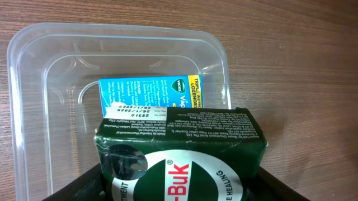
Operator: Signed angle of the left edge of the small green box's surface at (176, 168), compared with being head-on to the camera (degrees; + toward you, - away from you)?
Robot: 0
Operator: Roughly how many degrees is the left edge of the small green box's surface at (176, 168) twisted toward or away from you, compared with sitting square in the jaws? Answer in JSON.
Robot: {"direction": "toward", "degrees": 1}
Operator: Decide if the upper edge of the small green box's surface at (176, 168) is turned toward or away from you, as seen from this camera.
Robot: Toward.
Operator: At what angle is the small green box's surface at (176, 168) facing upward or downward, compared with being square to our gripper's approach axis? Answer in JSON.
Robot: {"direction": "up", "degrees": 3}
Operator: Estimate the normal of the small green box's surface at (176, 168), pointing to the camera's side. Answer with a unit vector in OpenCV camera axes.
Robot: (0.01, 0.39, -0.92)
